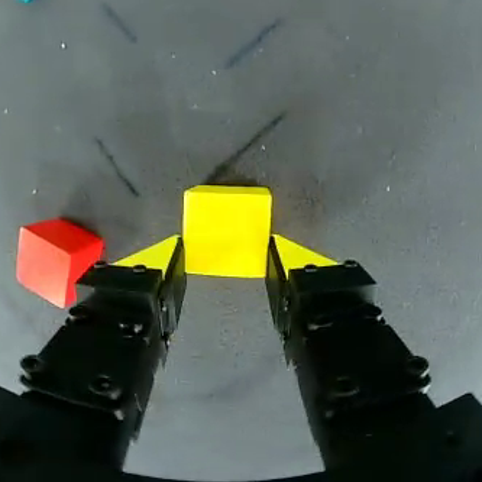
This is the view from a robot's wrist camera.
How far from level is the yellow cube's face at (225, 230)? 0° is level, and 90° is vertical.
3 deg
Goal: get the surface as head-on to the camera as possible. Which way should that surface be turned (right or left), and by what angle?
Turn it right by 3 deg
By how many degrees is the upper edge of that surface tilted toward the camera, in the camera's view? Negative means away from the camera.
14
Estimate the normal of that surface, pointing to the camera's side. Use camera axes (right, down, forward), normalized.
x=0.00, y=0.27, z=-0.96
